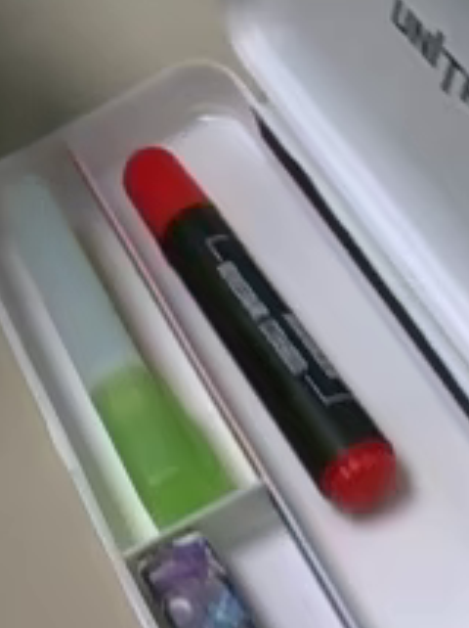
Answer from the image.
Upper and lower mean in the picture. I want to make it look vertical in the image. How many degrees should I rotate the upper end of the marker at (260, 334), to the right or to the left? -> Turn it to the right by 35°
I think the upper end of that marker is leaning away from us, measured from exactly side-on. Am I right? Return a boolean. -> True
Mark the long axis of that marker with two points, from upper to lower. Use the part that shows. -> (134, 155) and (380, 505)
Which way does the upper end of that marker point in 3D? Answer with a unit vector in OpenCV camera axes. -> x=-0.44, y=-0.61, z=0.66
